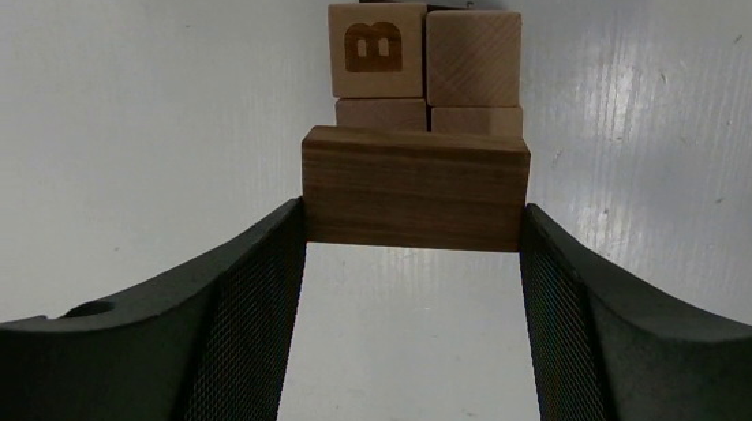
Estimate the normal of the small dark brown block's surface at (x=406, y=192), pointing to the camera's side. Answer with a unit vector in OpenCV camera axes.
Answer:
[-0.13, 0.38, -0.91]
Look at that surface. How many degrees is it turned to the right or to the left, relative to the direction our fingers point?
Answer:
1° left
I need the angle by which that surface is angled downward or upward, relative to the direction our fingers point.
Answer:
34° up
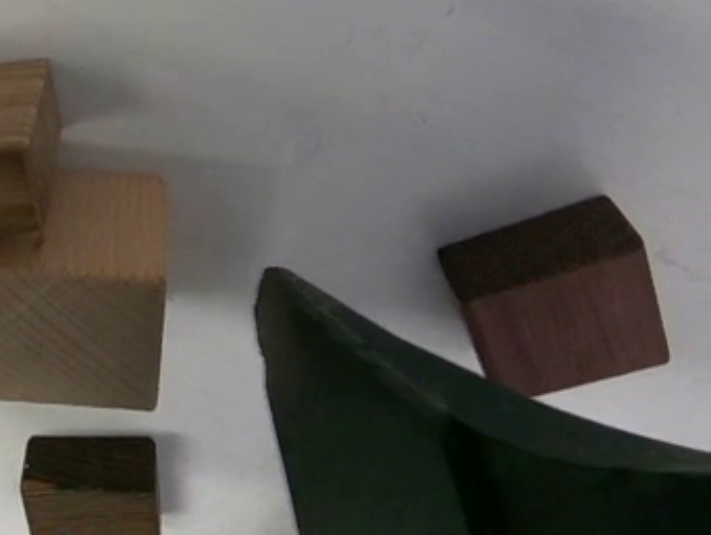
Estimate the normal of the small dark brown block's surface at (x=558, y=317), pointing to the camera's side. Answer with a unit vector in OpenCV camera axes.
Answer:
[0.14, 0.62, -0.77]
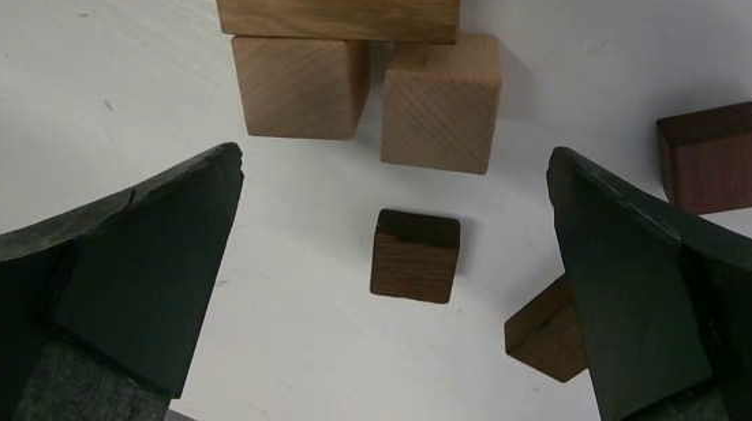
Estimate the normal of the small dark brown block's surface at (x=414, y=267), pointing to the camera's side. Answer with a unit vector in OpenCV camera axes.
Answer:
[-0.15, 0.63, -0.76]
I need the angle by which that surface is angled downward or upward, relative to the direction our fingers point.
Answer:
23° up
